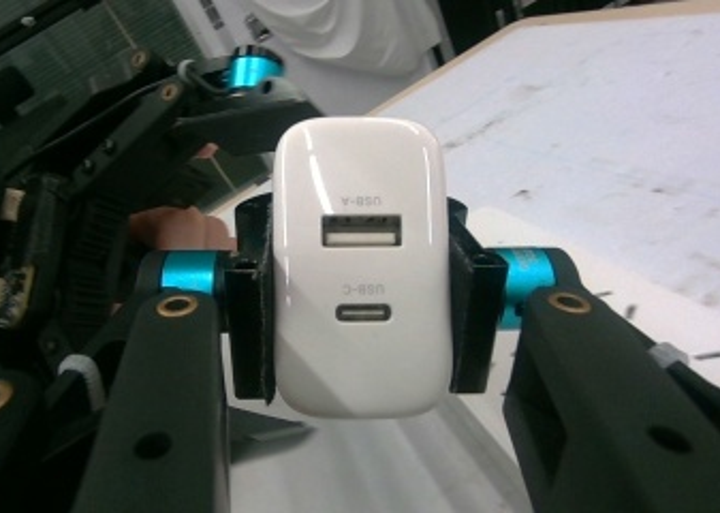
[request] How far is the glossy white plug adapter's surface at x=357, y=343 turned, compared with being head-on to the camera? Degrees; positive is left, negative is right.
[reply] -2
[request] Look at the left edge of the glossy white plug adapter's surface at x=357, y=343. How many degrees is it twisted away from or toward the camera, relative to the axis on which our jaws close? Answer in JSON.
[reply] {"direction": "away", "degrees": 4}
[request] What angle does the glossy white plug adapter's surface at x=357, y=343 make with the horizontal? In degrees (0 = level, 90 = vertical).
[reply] 59°.
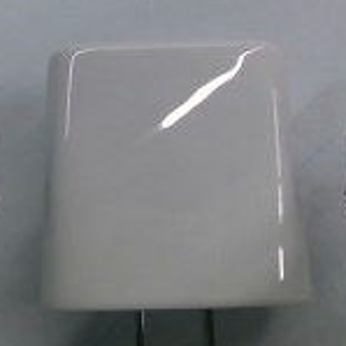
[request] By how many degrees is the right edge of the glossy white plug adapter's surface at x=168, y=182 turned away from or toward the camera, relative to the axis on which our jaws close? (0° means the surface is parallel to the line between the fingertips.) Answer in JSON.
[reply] {"direction": "none", "degrees": 0}
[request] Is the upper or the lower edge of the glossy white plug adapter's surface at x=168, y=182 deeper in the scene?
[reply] The upper edge.
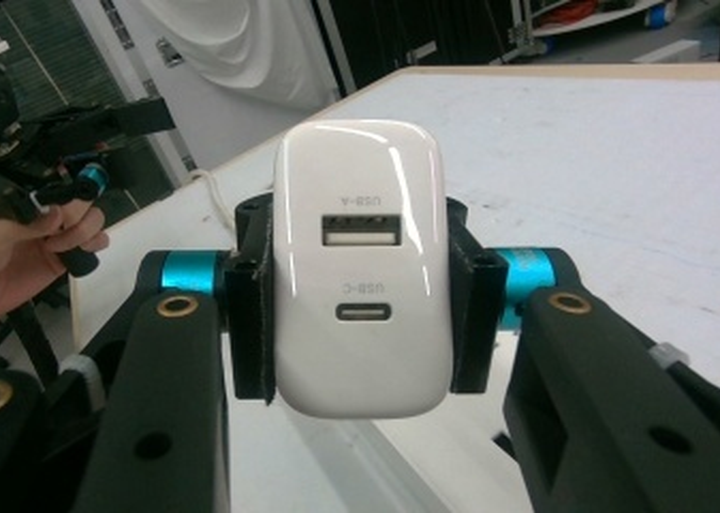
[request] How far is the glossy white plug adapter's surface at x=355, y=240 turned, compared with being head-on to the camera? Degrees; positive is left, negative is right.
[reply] -3
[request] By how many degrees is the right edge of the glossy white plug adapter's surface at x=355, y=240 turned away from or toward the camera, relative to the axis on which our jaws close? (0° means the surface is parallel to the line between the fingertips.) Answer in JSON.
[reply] {"direction": "toward", "degrees": 3}
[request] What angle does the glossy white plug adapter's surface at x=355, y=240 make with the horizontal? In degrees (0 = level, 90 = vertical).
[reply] 52°.
